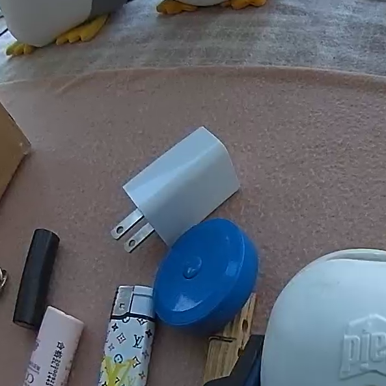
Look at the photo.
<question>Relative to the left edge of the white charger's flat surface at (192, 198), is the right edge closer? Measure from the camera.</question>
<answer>No</answer>
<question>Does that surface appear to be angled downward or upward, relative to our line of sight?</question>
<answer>Downward</answer>
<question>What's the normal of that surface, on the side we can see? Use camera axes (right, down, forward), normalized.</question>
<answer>x=0.55, y=0.51, z=-0.67</answer>
